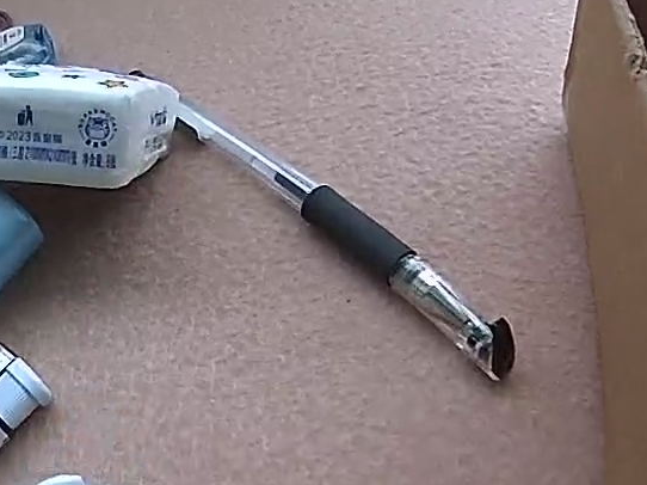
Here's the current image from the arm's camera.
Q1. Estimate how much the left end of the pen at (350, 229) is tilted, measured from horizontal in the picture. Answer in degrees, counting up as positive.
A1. 38

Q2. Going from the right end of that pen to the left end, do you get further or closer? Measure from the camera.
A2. Further

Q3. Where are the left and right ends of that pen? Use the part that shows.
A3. (176, 106) and (512, 367)

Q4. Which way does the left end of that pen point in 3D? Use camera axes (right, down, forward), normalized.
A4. [-0.67, -0.54, 0.51]

